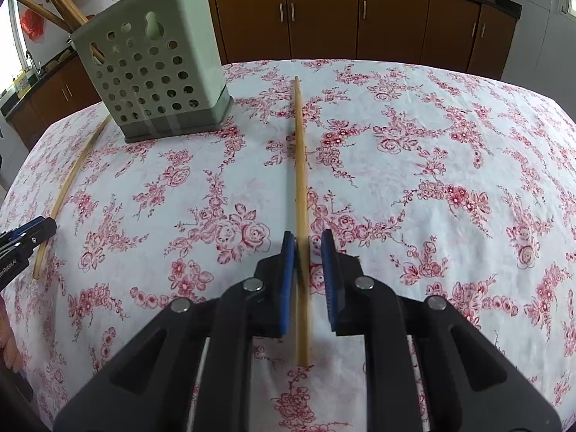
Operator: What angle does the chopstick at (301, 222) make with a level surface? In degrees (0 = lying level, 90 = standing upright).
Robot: 1 degree
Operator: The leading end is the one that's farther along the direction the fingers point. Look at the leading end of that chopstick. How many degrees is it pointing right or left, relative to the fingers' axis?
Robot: left by 3 degrees
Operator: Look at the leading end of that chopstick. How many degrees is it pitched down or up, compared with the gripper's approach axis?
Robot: up by 36 degrees
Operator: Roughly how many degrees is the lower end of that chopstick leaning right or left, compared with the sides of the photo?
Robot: right by 1 degree
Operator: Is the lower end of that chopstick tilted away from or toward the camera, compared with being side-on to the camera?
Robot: toward the camera
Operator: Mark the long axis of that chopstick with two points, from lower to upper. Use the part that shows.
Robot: (306, 366) and (299, 76)
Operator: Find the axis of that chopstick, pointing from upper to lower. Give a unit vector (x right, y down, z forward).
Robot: (-0.01, 0.86, -0.51)
